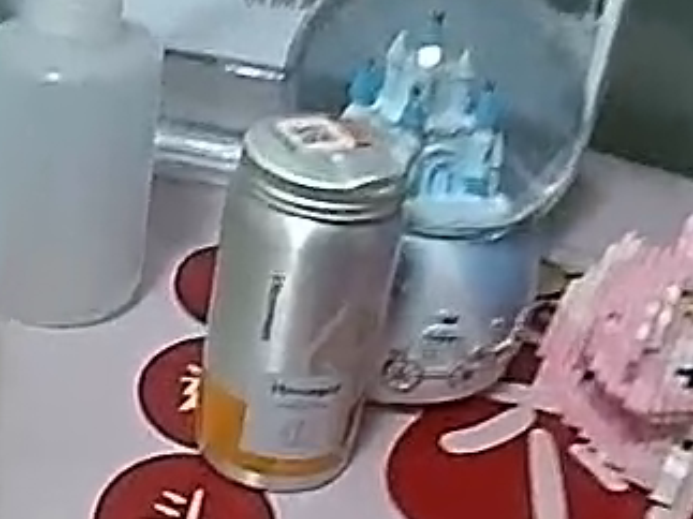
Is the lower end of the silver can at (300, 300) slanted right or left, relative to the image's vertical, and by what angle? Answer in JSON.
{"direction": "left", "degrees": 6}

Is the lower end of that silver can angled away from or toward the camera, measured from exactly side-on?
away

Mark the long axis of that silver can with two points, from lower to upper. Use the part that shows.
(279, 489) and (321, 111)

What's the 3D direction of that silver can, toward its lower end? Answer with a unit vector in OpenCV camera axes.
(-0.12, 0.90, 0.42)

